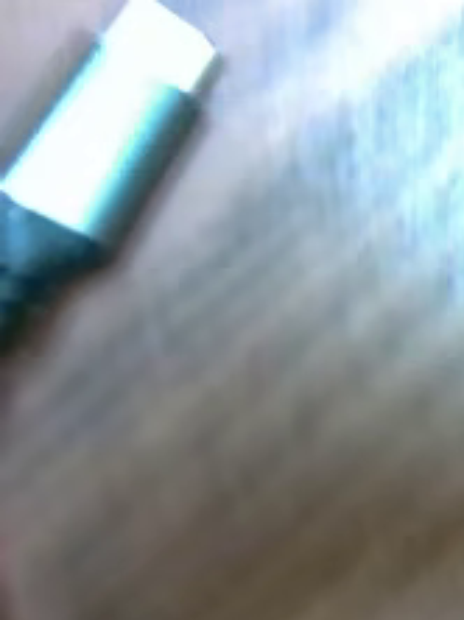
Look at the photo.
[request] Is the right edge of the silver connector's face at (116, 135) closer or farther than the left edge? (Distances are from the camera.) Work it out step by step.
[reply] Normal (right, down, forward): [-0.20, -0.07, -0.98]
Result: Closer
